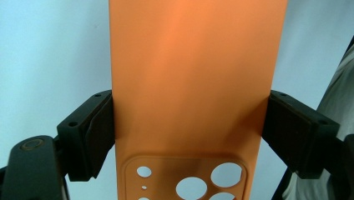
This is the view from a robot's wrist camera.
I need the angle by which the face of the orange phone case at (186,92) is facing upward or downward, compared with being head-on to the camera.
Down by 13 deg.
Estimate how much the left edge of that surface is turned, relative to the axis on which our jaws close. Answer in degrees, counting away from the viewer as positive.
-2
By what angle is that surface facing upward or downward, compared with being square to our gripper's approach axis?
Up by 2 deg.
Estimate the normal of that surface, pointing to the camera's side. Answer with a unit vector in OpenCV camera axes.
x=0.04, y=0.27, z=-0.96
